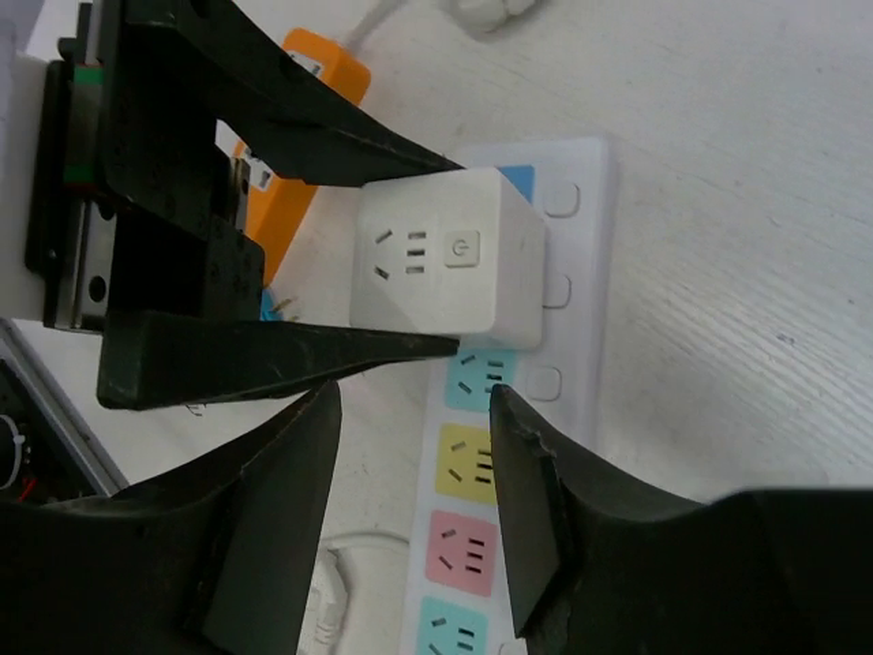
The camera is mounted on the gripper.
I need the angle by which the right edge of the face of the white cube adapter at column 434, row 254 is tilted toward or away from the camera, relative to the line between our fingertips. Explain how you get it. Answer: Normal (right, down, forward): x=-0.44, y=-0.11, z=-0.89
Line between the fingertips: x=1.00, y=0.01, z=0.00
Result: Toward by 26 deg
